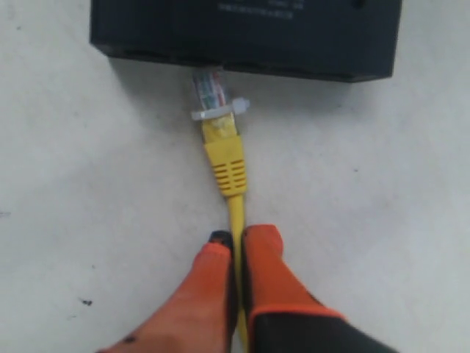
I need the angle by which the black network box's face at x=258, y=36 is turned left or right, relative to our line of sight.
13° right
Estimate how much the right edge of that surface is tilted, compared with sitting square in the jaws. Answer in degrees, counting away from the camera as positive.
8
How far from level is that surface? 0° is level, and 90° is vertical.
3°
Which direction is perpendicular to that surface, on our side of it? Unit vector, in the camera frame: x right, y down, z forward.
[0.16, 0.21, -0.96]
